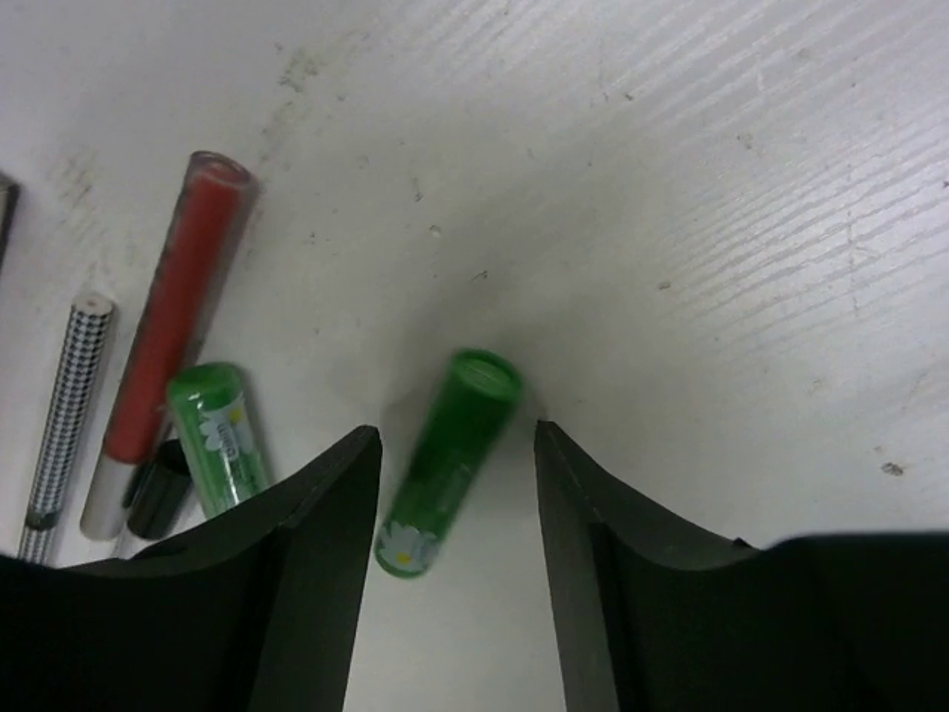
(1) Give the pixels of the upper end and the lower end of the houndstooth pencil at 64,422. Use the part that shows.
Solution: 97,293 and 29,562
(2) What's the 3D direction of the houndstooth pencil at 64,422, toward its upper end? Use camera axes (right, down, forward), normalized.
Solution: (0.49, -0.75, -0.44)
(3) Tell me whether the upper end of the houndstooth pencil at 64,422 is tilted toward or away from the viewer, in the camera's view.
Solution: Toward the viewer.
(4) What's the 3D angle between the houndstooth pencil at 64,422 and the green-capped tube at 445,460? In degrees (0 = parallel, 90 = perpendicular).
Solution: 11°.
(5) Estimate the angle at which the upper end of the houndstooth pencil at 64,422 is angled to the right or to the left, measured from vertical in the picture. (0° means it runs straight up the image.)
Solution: To the right by 14°.
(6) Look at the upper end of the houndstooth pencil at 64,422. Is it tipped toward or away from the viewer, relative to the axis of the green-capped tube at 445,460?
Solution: Toward the viewer.
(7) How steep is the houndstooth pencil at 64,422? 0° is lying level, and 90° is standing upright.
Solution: 2°.
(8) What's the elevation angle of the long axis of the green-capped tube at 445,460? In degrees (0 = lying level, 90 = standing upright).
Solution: 9°.
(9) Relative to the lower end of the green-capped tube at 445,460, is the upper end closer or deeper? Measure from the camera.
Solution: Closer.
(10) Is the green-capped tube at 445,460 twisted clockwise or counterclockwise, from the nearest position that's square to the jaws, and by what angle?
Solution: Clockwise by 27°.
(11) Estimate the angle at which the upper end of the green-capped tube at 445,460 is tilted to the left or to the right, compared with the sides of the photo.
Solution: To the right by 25°.
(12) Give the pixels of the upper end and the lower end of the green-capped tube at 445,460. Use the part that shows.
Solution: 494,354 and 392,574
